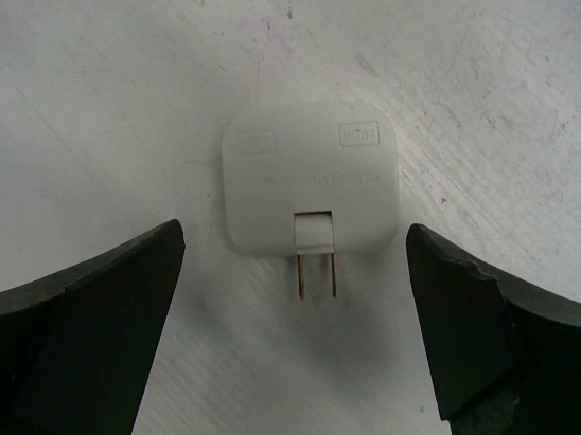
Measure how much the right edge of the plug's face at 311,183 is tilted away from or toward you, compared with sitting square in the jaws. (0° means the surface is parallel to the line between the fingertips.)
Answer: toward me by 4°
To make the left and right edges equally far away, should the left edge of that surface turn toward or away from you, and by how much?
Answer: turn it toward me by 4°
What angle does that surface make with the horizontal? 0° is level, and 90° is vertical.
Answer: 1°
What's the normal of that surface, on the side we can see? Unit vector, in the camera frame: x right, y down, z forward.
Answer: x=-0.12, y=0.11, z=-0.99
